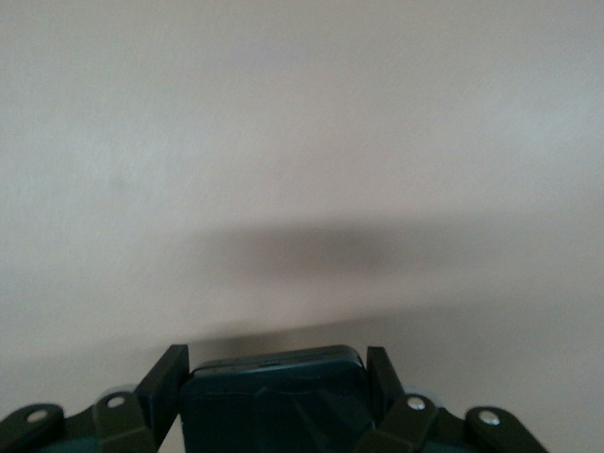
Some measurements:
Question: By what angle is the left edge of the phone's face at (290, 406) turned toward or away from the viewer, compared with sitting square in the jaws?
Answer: Toward by 3 degrees

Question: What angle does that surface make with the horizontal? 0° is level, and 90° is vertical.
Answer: 5 degrees

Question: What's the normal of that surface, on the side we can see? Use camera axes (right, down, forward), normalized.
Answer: [0.06, -0.01, -1.00]

